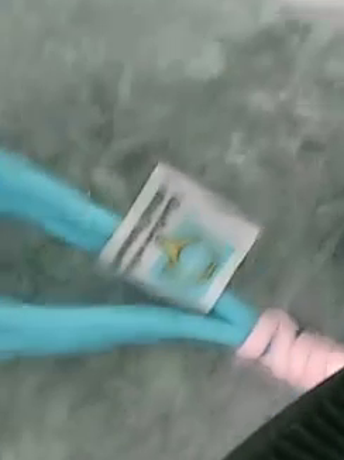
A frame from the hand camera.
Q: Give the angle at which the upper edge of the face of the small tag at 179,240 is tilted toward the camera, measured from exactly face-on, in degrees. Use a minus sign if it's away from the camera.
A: -7
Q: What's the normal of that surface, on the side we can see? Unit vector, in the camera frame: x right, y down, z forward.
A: x=0.12, y=-0.14, z=-0.98
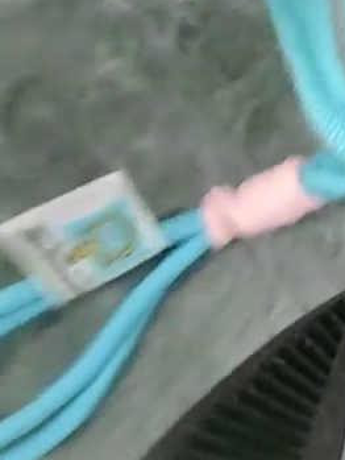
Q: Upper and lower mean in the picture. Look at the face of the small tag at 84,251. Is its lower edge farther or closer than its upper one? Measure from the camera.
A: Farther
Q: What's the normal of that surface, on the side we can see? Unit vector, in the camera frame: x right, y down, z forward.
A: x=-0.04, y=0.25, z=-0.97
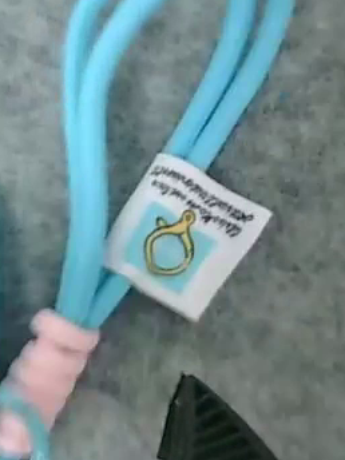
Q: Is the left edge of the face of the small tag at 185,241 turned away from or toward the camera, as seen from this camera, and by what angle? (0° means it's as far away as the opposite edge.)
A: 8° toward
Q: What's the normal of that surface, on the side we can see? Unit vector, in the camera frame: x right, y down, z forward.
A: x=0.11, y=0.02, z=-0.99
